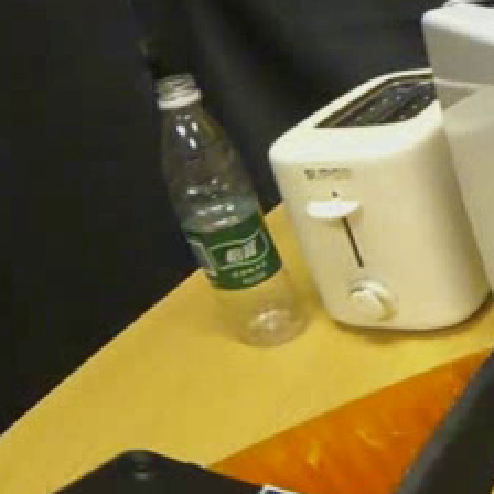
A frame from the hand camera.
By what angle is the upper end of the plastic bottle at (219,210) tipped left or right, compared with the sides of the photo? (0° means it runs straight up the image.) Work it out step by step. Ends: upper (171,74); lower (282,341)
Result: Left by 23°.
